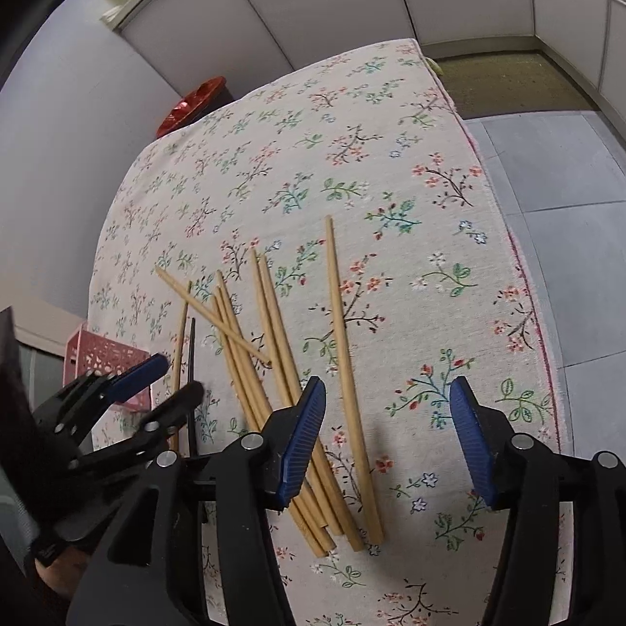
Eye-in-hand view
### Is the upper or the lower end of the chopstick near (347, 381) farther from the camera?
The upper end.

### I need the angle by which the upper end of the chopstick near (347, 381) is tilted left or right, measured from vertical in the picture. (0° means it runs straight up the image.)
9 deg left.

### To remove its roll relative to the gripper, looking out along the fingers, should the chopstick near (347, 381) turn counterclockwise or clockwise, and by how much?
Turn it 13 deg clockwise.

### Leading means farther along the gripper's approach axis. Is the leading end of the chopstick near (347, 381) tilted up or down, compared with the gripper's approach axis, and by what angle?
54 deg up.

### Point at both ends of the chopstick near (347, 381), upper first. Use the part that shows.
(327, 215) and (378, 544)

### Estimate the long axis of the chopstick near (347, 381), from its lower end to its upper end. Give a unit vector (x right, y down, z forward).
x=-0.08, y=-0.92, z=0.38

